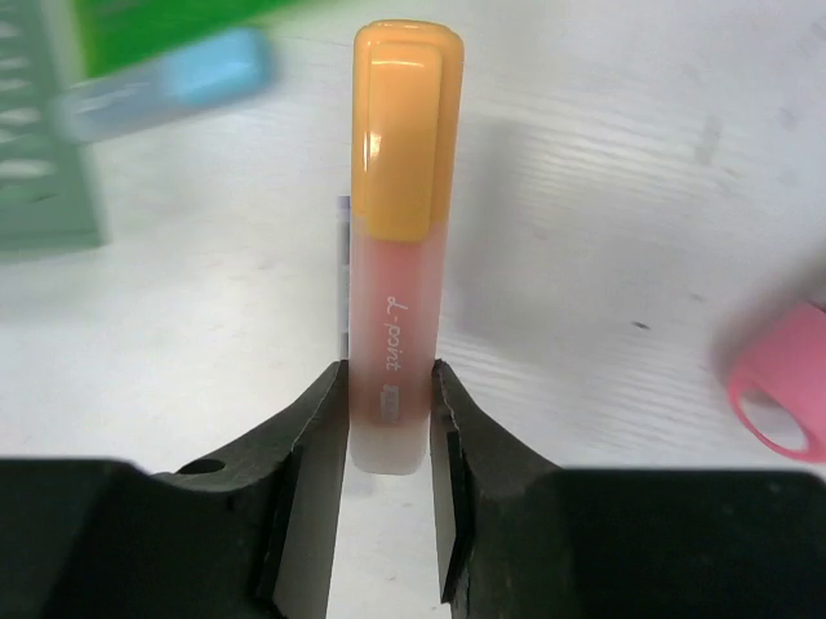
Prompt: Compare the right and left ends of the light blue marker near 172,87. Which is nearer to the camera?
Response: right

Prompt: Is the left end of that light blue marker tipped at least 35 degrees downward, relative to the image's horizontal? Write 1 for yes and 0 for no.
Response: 0

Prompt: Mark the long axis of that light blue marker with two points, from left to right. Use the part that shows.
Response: 62,126 and 272,52

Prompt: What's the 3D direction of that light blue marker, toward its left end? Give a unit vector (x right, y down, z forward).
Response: (-0.93, 0.12, 0.34)

